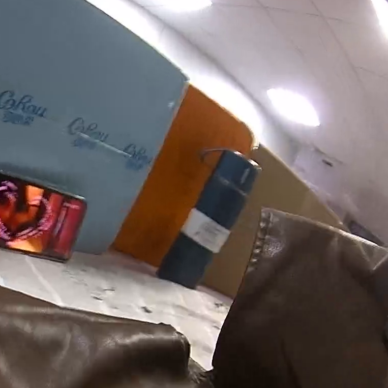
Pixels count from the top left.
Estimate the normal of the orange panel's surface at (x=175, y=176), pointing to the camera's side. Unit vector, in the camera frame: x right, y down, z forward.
(0.43, 0.30, -0.85)
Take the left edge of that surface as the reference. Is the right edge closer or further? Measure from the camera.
further
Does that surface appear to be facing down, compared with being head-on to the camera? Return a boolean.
true
